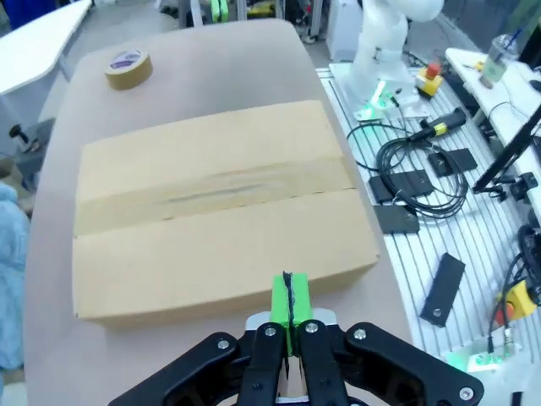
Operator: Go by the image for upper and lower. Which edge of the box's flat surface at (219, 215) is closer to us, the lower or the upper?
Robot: Lower
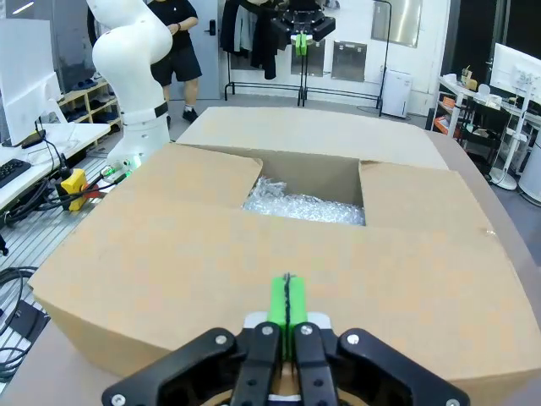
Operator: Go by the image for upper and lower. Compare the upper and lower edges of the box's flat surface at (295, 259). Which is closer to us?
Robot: Lower
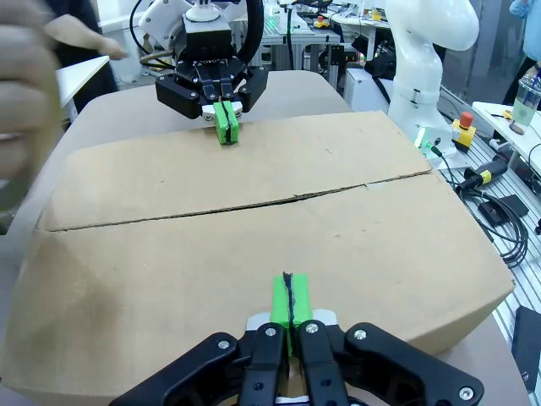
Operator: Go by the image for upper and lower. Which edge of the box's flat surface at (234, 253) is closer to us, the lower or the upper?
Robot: Lower
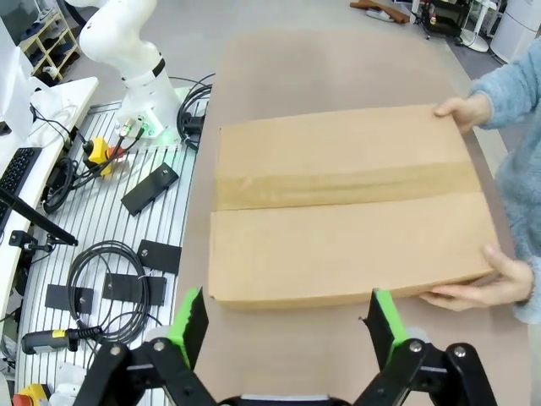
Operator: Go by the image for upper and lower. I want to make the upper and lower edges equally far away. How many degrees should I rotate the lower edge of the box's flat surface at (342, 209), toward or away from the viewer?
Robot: Turn it away from the viewer by 27 degrees
